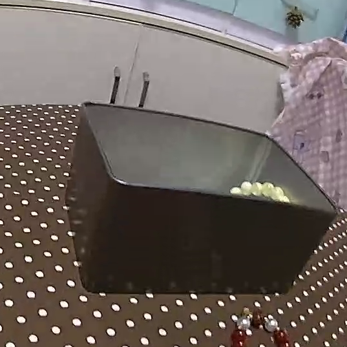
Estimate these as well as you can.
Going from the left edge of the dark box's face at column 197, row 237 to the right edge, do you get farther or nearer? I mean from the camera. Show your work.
Normal (right, down, forward): [0.32, 0.53, -0.78]
Result: Farther.

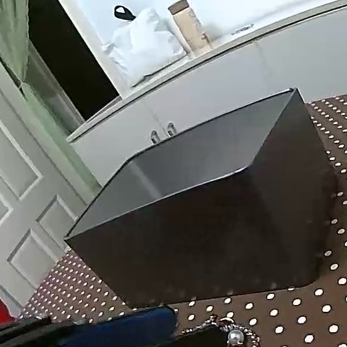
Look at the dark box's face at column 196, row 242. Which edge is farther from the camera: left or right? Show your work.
Normal (right, down, forward): [-0.40, 0.56, -0.72]
Result: Left.

